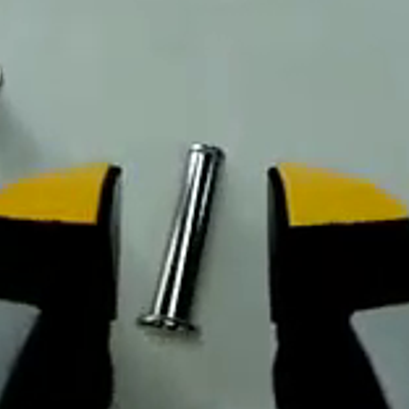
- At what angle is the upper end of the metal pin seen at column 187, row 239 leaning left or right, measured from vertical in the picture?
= right by 12 degrees
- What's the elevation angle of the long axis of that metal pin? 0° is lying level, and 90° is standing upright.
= 6 degrees
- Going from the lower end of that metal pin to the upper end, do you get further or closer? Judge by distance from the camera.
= further
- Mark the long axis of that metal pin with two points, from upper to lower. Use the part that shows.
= column 206, row 145 and column 166, row 331
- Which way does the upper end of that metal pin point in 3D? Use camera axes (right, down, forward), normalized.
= [0.17, -0.90, 0.40]
